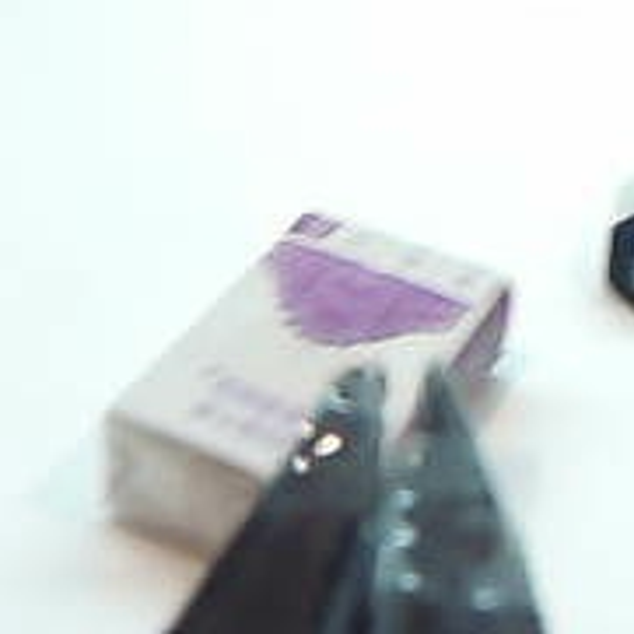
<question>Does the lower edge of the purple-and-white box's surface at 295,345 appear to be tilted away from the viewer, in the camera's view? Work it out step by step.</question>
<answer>Normal (right, down, forward): x=0.00, y=-0.77, z=-0.64
Result: no</answer>
